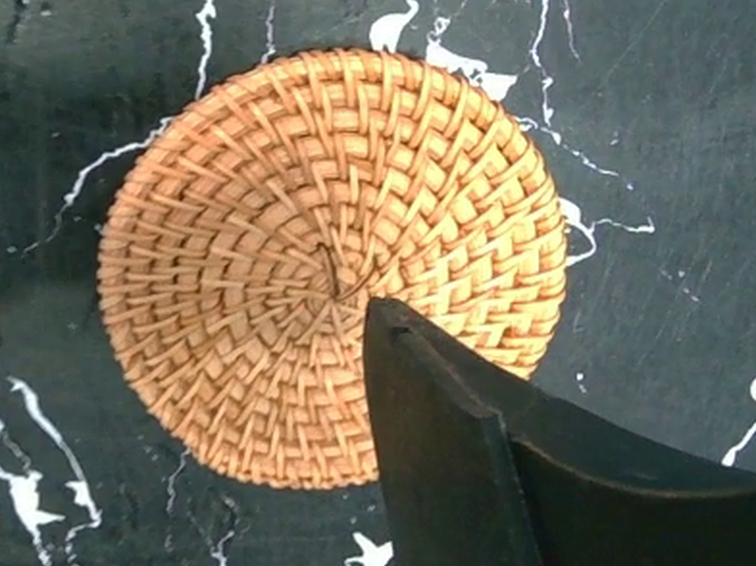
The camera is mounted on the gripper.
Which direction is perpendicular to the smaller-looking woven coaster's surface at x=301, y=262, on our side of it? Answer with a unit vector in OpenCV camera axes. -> [0.23, 0.41, -0.88]
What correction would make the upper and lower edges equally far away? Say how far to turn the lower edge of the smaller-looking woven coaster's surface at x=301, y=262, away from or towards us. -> turn it 23° towards us
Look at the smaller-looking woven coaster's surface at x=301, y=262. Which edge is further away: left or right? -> the right edge
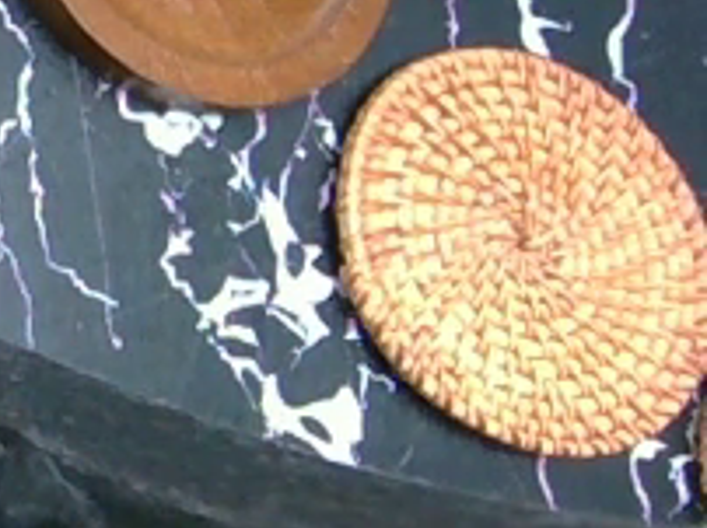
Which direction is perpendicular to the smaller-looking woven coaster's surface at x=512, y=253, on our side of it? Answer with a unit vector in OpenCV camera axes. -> [0.69, -0.12, -0.71]
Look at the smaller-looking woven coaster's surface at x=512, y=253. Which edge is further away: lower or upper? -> the upper edge
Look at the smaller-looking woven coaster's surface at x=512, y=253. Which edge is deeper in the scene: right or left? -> the right edge
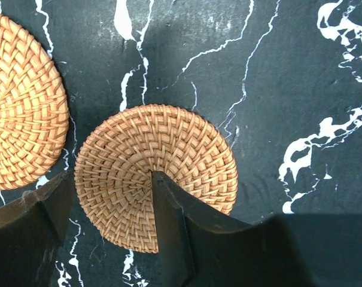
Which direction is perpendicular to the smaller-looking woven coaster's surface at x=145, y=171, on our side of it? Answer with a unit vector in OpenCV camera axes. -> [0.11, 0.31, -0.94]
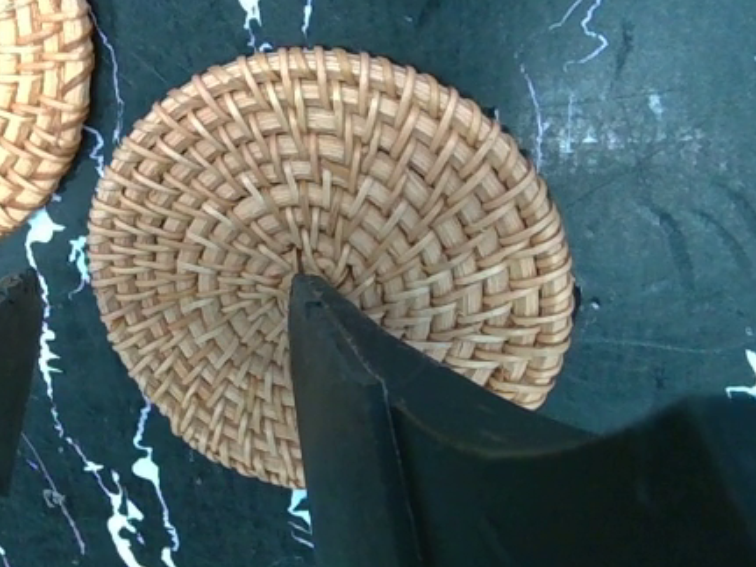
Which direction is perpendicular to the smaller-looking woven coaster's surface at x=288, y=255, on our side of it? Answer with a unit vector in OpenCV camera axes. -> [-0.11, 0.47, -0.87]
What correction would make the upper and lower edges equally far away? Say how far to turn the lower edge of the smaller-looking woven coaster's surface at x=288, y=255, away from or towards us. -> turn it 27° towards us
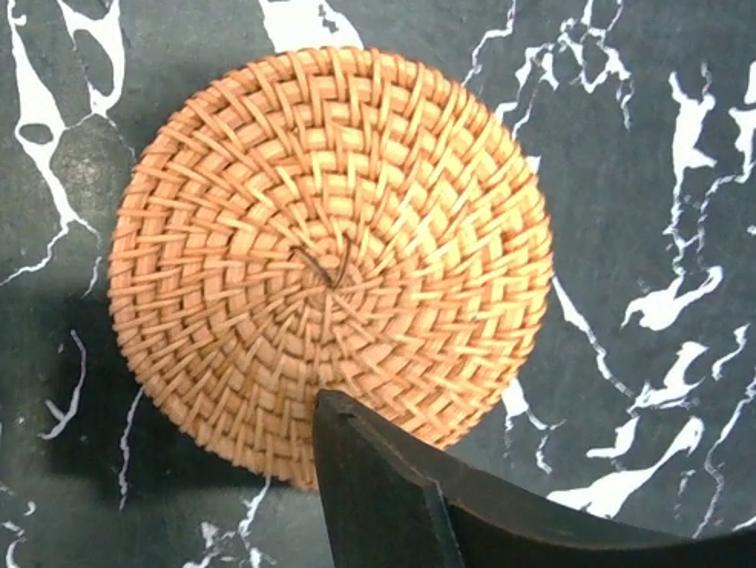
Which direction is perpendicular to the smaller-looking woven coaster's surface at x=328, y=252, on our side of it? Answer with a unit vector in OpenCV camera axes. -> [0.29, 0.16, -0.94]
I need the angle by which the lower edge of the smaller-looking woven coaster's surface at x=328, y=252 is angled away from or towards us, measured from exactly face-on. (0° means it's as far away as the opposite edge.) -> 7° away from us
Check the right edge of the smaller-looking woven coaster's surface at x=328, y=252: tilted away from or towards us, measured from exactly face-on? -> away from us
